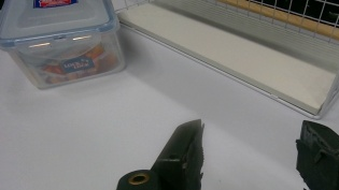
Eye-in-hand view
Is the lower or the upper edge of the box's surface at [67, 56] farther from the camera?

lower

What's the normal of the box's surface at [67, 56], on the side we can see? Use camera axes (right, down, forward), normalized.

(0.28, 0.67, -0.68)

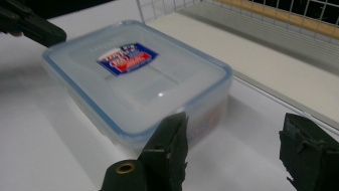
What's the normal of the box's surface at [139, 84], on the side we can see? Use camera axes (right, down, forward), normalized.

(-0.15, -0.74, -0.65)

